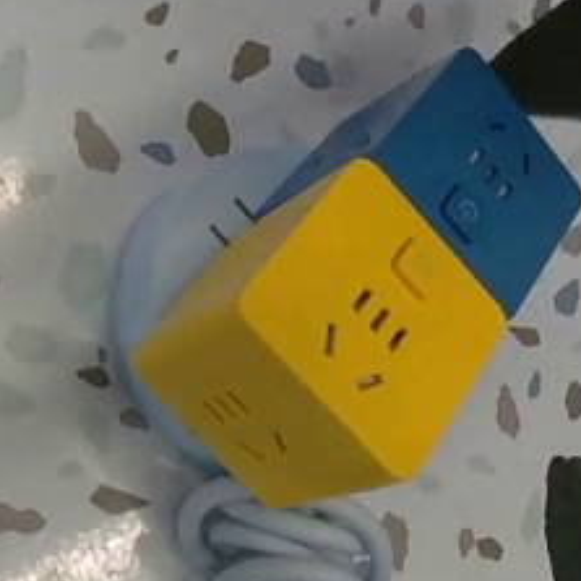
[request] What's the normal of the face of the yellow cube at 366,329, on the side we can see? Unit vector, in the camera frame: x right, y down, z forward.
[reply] x=0.55, y=-0.24, z=-0.80
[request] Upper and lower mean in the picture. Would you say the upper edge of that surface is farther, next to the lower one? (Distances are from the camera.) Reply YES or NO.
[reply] YES
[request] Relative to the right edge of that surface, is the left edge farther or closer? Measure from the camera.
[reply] closer
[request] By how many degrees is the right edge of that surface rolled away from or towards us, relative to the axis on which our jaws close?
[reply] away from us by 33 degrees
